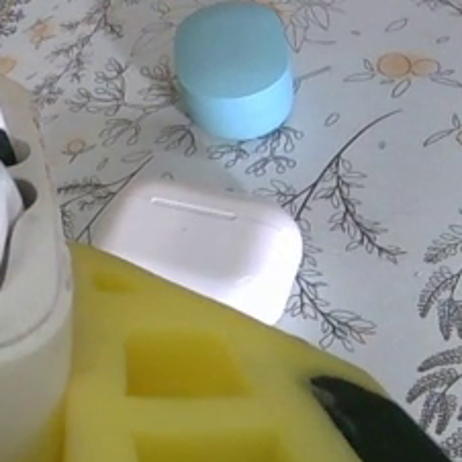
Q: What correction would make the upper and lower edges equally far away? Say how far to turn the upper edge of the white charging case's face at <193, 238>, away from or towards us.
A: Turn it 37° towards us.
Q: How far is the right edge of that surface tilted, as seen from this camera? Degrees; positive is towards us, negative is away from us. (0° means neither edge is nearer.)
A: 11
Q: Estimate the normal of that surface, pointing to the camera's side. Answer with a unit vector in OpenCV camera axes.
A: x=-0.12, y=-0.61, z=-0.79
